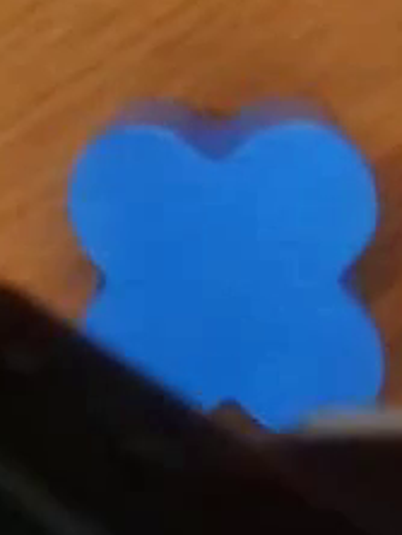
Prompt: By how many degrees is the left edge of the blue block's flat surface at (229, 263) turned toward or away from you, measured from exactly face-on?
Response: 4° away from me.

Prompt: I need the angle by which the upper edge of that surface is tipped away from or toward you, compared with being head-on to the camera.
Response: 8° toward me.

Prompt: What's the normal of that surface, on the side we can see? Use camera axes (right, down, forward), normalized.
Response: [-0.08, 0.14, -0.99]

